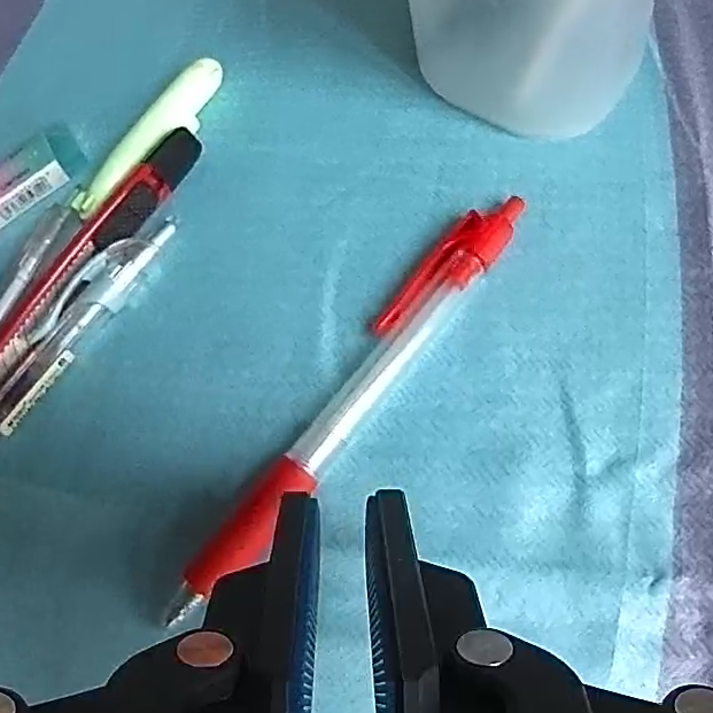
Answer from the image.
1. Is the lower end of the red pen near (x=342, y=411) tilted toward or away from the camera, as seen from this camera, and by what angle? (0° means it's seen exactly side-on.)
Toward the camera by 14°.
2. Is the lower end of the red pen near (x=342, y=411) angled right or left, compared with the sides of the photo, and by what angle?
Left by 39°.
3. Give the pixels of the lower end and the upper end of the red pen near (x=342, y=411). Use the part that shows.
(x=167, y=626) and (x=512, y=192)
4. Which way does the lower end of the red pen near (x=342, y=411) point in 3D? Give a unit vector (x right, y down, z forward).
(-0.60, 0.75, -0.27)
